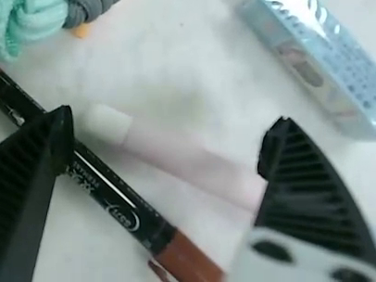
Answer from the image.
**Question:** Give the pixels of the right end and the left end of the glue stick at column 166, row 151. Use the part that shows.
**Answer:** column 262, row 197 and column 81, row 110

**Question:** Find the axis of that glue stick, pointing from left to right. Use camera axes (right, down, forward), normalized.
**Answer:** (0.89, 0.41, 0.21)

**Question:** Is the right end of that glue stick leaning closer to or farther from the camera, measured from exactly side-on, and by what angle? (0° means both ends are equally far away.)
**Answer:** Farther from the camera by 11 degrees.

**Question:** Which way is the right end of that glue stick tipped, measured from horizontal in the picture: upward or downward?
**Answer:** Downward.

